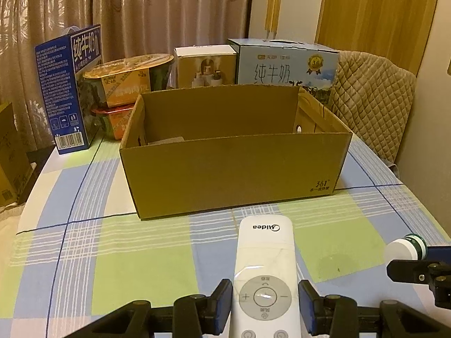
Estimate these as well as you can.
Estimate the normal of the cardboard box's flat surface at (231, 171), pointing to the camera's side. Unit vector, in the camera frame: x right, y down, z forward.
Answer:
x=0.17, y=0.59, z=-0.79
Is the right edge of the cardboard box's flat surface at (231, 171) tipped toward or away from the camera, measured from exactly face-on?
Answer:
away from the camera
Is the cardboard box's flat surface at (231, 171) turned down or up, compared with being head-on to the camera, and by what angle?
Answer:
down by 38°
